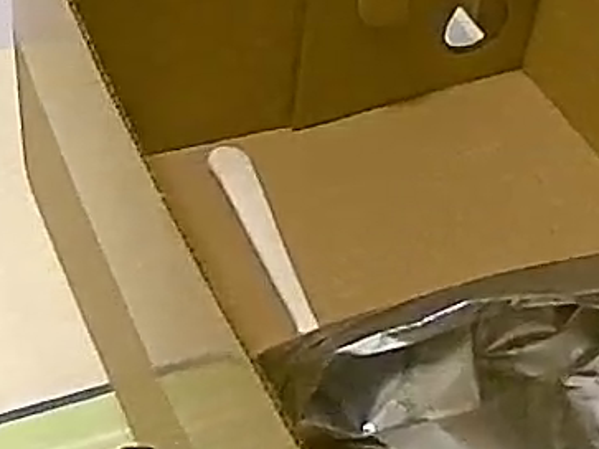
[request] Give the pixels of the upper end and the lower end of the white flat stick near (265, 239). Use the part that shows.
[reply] (222, 145) and (309, 332)
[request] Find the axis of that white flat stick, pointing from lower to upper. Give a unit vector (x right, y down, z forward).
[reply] x=-0.35, y=-0.69, z=0.63
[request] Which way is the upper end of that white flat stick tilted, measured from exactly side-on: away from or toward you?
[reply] away
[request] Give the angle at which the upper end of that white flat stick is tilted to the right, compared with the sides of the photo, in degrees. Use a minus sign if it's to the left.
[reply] -25
